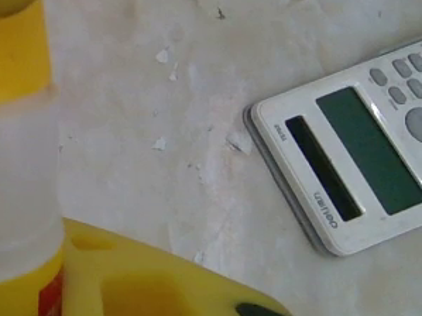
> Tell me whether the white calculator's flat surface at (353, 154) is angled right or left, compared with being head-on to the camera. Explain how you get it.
Normal (right, down, forward): (0.36, -0.19, -0.91)
Result: Right
